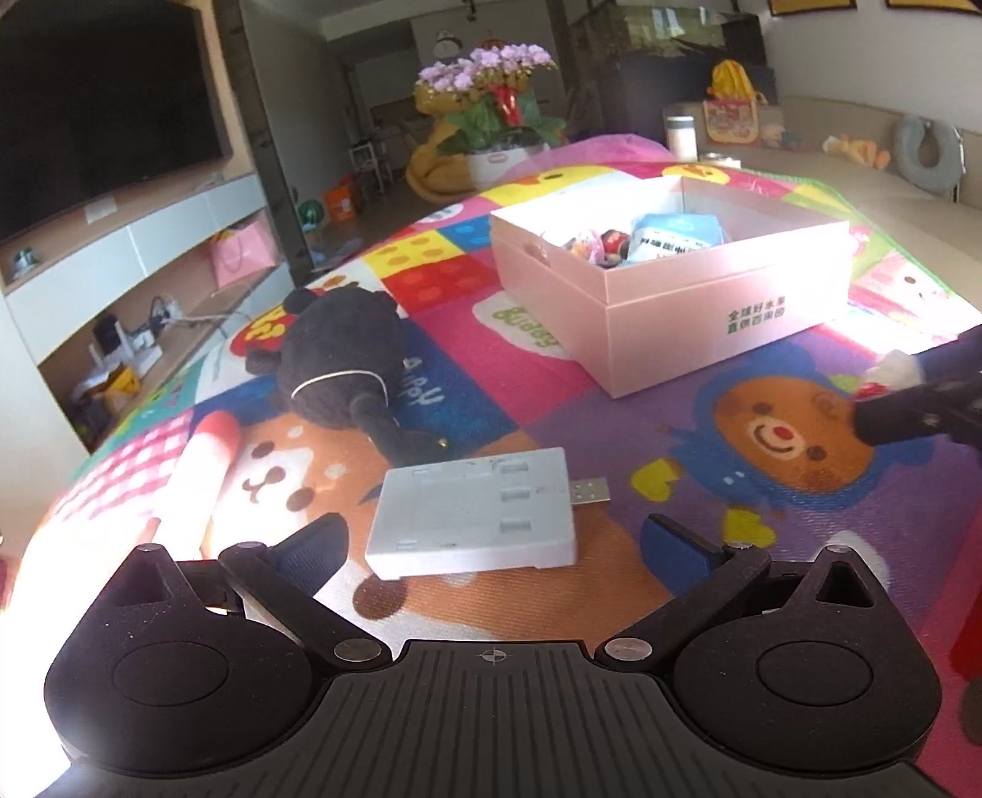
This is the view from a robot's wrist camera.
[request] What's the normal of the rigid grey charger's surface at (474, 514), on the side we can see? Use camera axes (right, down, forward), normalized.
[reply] x=-0.21, y=-0.80, z=-0.56
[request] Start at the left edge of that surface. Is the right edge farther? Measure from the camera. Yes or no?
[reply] No
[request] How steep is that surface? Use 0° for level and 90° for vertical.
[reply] 2°
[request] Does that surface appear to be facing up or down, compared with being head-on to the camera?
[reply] Up
